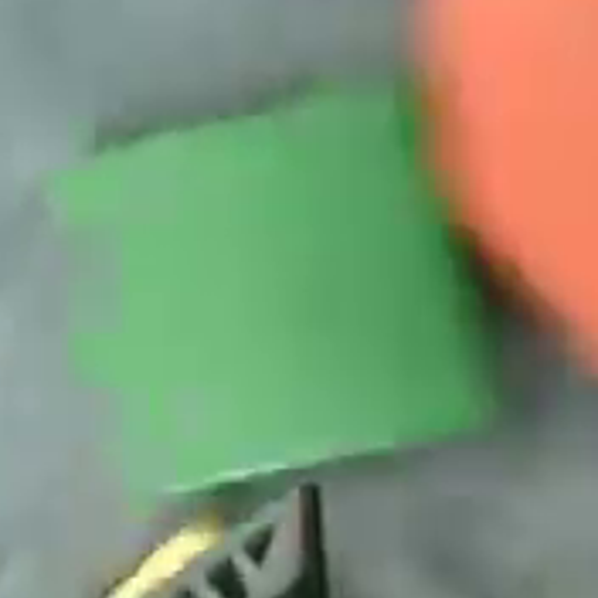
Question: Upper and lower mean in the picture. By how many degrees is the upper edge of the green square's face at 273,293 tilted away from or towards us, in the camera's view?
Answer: 8 degrees towards

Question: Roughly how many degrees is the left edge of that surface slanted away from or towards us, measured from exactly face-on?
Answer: 7 degrees away

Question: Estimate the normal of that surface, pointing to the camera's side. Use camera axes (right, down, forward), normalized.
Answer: (-0.11, 0.15, -0.98)

